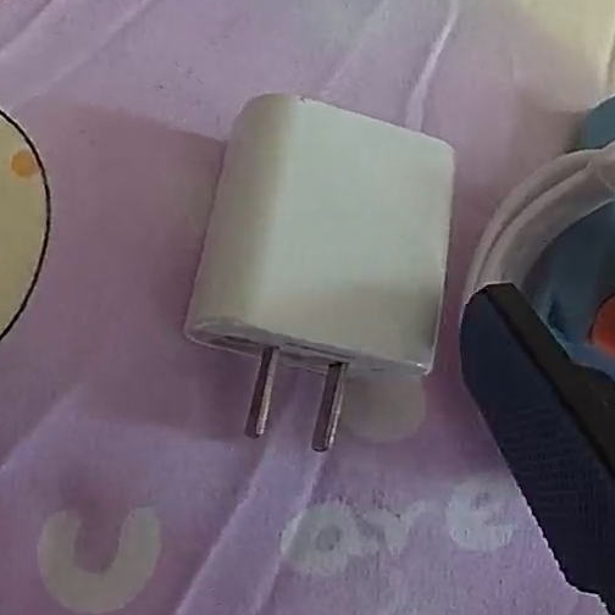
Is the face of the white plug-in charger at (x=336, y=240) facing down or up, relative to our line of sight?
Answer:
up
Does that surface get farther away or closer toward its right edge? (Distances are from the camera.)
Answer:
farther away
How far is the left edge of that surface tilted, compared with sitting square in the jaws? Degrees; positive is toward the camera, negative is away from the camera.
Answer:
7
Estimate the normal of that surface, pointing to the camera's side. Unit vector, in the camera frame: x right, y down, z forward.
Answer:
[0.28, -0.18, -0.94]
